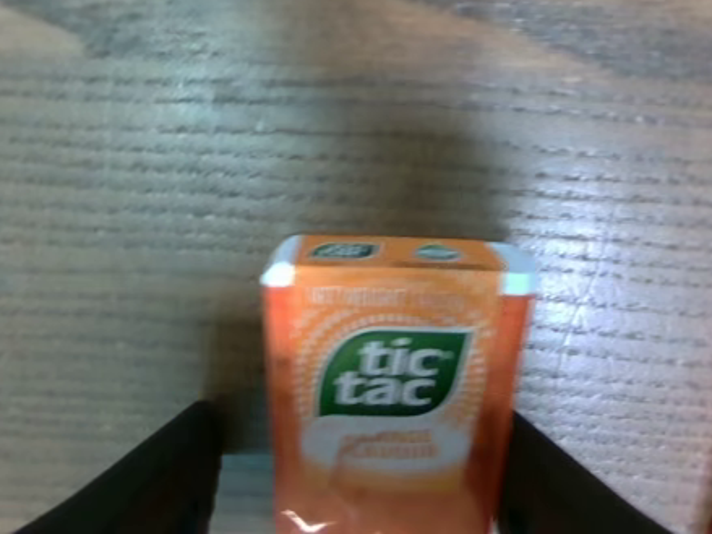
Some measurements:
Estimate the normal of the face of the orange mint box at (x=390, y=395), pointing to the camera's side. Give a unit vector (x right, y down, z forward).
[-0.01, 0.30, -0.95]
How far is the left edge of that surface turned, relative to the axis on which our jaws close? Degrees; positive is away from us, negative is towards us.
-2
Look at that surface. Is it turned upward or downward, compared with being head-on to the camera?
Downward.
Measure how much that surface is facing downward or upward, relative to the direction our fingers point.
12 deg upward.
